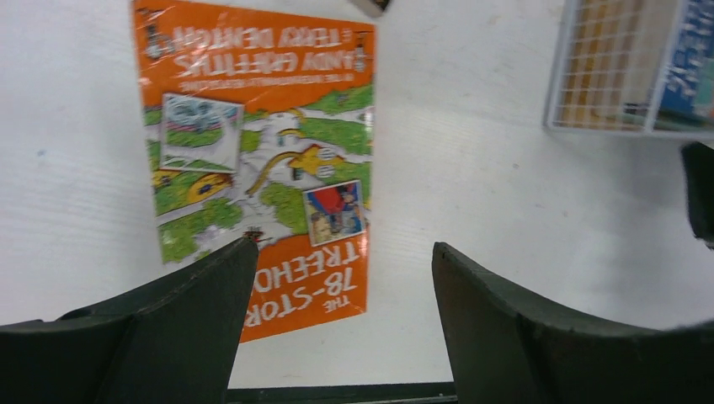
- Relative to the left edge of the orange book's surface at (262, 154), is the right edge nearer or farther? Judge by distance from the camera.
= Farther.
